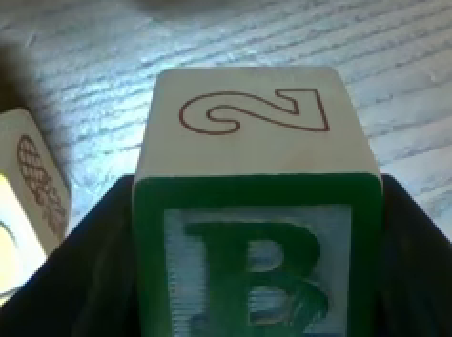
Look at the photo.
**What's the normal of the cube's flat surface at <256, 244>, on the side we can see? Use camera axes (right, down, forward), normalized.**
[0.01, 0.50, -0.87]

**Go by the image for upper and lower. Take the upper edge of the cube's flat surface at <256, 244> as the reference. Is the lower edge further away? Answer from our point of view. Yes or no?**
Yes

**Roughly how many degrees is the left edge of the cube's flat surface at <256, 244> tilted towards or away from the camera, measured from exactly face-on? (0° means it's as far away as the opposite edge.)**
Towards the camera by 4 deg

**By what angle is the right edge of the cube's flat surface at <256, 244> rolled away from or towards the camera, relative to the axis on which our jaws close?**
Away from the camera by 2 deg

